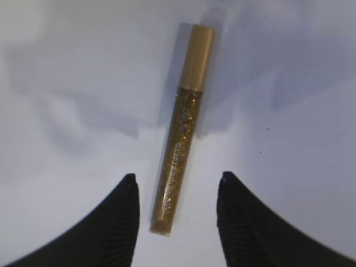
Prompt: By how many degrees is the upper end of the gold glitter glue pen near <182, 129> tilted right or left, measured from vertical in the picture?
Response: 13° right

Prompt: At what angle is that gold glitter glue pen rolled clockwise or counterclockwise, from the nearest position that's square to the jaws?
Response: 11° clockwise

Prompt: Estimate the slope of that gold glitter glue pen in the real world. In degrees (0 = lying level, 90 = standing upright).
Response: 1°

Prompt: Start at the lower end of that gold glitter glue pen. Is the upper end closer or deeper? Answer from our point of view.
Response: Closer

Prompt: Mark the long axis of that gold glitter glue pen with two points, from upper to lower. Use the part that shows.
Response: <205, 26> and <158, 234>

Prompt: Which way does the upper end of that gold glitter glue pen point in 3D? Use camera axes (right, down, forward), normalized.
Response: (0.20, -0.91, -0.35)

